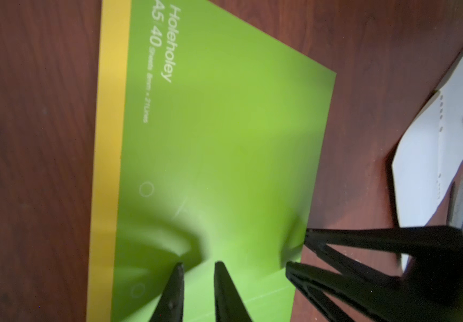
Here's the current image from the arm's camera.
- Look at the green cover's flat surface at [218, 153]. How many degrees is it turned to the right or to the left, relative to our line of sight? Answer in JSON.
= {"direction": "right", "degrees": 33}
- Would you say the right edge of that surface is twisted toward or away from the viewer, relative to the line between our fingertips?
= away
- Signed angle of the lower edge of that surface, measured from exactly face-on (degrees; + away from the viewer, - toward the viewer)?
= 8
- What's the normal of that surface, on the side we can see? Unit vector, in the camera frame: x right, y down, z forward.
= [0.59, 0.14, -0.79]
